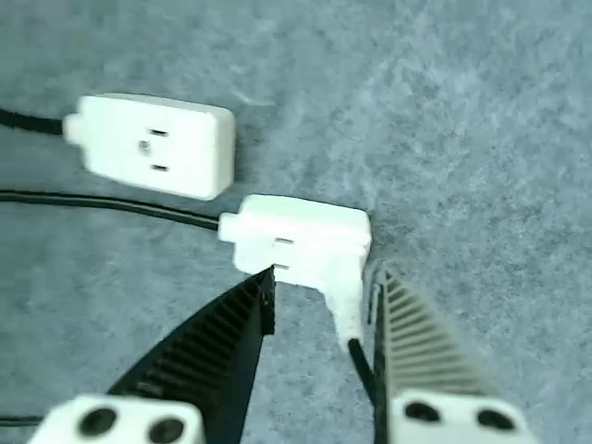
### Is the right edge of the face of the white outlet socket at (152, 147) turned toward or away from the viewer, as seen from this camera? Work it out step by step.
Normal (right, down, forward): (-0.17, 0.44, -0.88)
Result: toward

